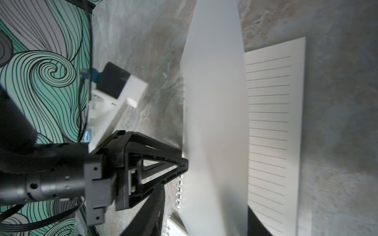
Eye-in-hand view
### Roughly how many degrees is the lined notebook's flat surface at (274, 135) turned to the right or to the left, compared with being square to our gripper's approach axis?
40 deg left

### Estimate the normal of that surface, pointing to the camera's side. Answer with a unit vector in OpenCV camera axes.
x=-0.61, y=-0.01, z=-0.79

